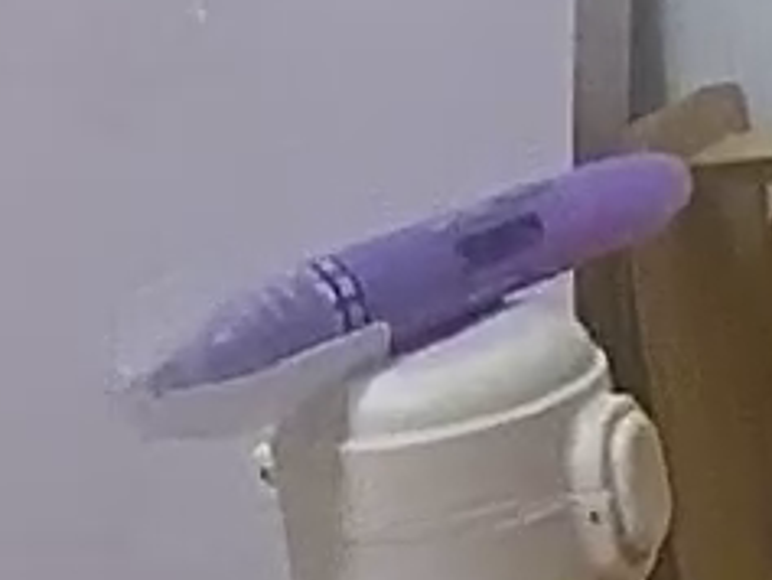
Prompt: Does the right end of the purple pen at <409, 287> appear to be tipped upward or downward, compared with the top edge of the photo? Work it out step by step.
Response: Ends: right <691, 174>; left <133, 408>
Result: Up

